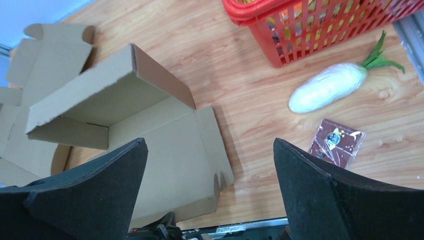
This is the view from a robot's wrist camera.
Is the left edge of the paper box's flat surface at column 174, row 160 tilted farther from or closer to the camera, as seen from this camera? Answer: farther
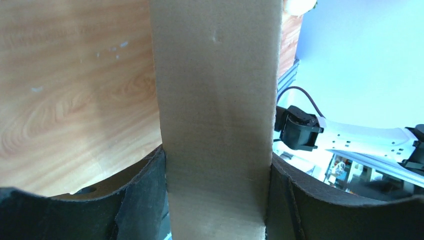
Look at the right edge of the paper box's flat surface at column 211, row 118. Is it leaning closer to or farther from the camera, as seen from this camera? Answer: closer
